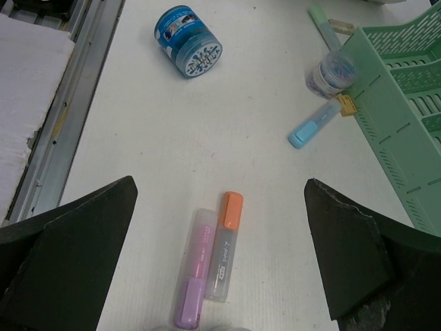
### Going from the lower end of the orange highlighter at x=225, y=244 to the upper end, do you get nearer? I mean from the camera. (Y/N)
N

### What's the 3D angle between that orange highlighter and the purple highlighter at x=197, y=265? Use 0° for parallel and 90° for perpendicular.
7 deg.

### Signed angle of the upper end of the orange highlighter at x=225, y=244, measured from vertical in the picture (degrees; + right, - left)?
10

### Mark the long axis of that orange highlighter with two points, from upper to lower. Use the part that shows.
x=233, y=192 and x=215, y=300

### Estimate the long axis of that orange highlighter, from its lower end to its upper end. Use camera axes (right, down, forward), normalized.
x=0.18, y=-0.91, z=0.38

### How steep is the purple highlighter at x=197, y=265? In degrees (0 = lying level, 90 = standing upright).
4 deg.

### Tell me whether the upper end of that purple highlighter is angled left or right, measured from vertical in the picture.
Right.

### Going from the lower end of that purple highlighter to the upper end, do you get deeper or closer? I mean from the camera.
Deeper.

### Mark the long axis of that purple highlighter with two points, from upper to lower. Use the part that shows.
x=207, y=209 and x=185, y=329

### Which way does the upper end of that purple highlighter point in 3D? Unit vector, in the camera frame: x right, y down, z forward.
x=0.15, y=-0.86, z=0.49

